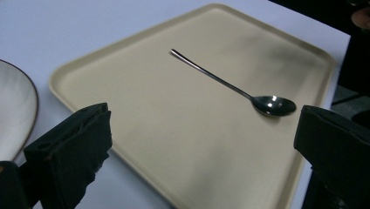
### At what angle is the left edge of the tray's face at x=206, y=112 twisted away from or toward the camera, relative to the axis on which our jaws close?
Toward the camera by 9 deg

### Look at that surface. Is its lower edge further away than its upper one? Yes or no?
No

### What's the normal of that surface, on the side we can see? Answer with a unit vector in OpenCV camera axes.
x=0.16, y=-0.65, z=-0.75

